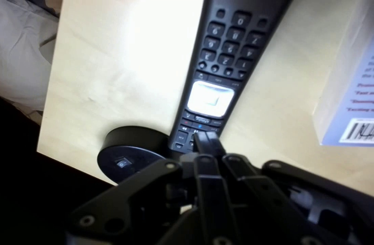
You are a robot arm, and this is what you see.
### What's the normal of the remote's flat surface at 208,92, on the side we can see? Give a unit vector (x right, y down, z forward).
[-0.19, 0.74, -0.65]

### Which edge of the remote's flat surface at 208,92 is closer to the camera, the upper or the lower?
upper

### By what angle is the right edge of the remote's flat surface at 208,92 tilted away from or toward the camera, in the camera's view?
toward by 10°

